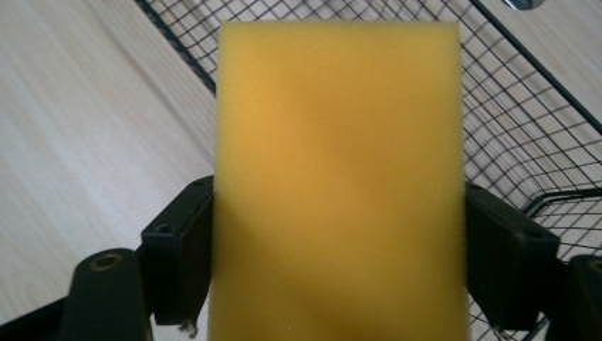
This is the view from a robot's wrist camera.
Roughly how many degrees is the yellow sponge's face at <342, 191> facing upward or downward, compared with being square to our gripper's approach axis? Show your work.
Normal (right, down, forward): (0.00, -0.05, -1.00)
Fingers: (-0.01, -0.31, 0.95)
Result: Up by 21 deg.
